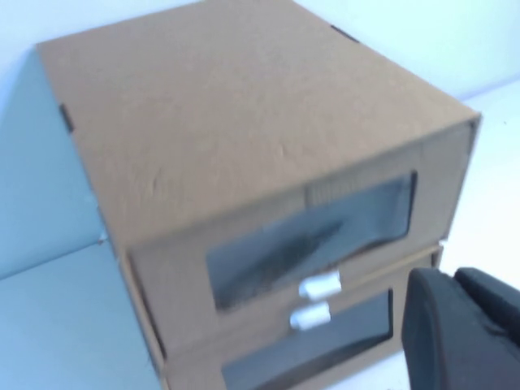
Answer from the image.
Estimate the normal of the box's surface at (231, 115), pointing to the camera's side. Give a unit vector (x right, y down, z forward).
[-0.07, -0.75, -0.66]
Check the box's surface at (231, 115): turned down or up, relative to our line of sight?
Up.
